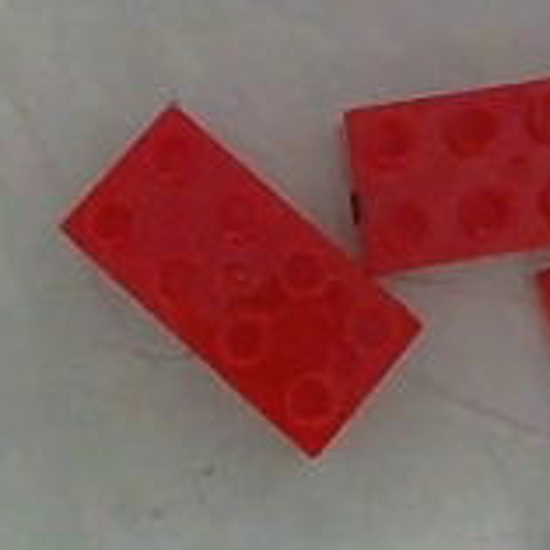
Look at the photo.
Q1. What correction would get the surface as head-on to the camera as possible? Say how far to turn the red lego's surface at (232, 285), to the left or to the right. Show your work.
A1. Normal (right, down, forward): x=-0.01, y=-0.01, z=-1.00
Result: turn it 2 deg right

